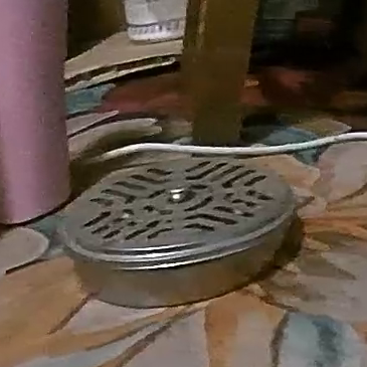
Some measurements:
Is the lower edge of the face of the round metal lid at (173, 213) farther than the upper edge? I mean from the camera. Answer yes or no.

No

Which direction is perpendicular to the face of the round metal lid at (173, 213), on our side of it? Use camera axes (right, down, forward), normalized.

[-0.05, -0.91, -0.42]

